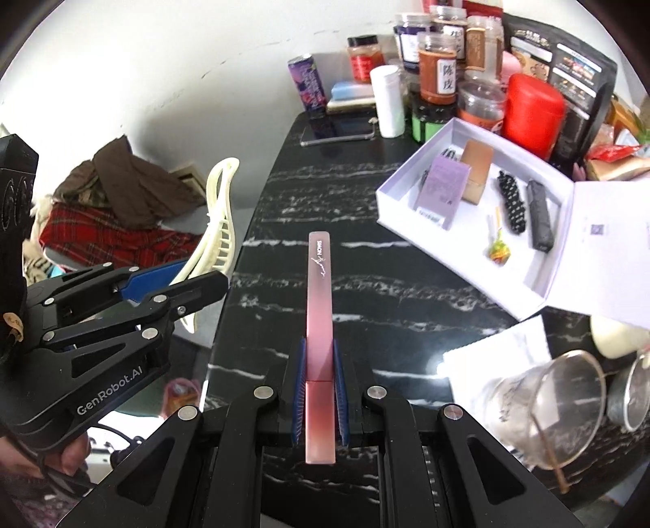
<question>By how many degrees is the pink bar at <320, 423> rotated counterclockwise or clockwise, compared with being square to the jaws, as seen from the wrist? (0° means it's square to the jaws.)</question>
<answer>counterclockwise by 1 degree</answer>
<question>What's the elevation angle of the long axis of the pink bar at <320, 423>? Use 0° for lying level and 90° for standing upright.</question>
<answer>2 degrees</answer>
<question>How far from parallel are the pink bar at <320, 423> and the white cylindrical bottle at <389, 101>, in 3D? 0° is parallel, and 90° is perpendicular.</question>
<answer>88 degrees</answer>
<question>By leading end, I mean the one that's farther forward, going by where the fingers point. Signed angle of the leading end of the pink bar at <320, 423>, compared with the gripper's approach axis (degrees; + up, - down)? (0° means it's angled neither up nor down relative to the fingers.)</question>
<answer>52</answer>
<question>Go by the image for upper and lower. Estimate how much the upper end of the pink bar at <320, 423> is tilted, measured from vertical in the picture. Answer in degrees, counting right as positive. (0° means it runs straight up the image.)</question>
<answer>-1</answer>
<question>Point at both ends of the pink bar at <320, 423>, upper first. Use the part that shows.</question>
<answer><320, 381> and <321, 464></answer>
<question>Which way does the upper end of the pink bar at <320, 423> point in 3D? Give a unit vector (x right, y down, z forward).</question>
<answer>[-0.03, -0.89, 0.45]</answer>
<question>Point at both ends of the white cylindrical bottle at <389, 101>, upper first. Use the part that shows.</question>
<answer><382, 65> and <394, 137></answer>
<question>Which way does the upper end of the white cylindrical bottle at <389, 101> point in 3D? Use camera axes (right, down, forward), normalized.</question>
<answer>[-0.27, -0.45, -0.85]</answer>
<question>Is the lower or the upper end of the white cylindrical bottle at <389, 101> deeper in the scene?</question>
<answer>lower</answer>
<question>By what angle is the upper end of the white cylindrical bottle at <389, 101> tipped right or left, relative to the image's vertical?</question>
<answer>left by 9 degrees</answer>
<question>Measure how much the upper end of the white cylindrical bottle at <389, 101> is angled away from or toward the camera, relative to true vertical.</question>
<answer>toward by 1 degree</answer>
